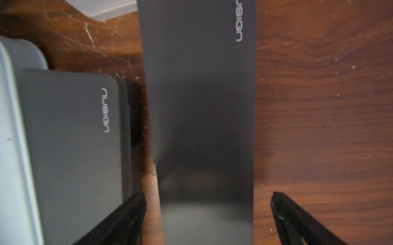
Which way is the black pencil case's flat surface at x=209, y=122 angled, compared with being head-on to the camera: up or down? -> Down.
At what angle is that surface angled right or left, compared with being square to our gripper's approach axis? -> Left by 2 degrees.
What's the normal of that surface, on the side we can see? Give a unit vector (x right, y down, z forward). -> (-0.07, 0.15, -0.99)
